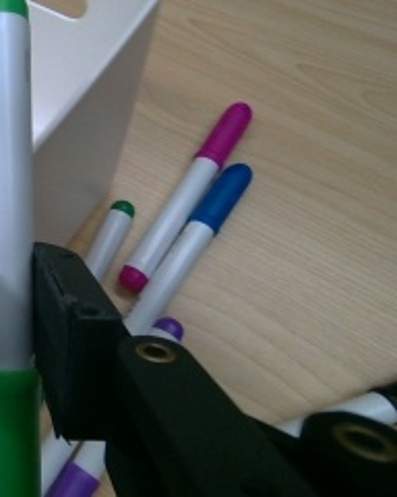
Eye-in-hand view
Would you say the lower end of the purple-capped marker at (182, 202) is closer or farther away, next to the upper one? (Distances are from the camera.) Closer.
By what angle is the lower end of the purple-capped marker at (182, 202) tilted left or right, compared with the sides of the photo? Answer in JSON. {"direction": "left", "degrees": 33}
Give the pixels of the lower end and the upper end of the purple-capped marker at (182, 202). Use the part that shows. (126, 288) and (246, 104)
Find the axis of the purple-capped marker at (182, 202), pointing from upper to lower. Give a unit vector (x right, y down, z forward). x=-0.45, y=0.79, z=-0.42
